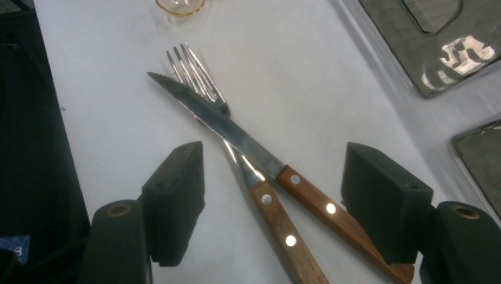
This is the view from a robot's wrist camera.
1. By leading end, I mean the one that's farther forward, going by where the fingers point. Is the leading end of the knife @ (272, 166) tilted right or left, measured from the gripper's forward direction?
Left.
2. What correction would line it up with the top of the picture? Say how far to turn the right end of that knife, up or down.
Turn it up by 39°.
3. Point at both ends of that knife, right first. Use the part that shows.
(412, 280) and (152, 68)
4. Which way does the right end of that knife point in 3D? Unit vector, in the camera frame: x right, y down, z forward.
[0.77, 0.62, -0.14]
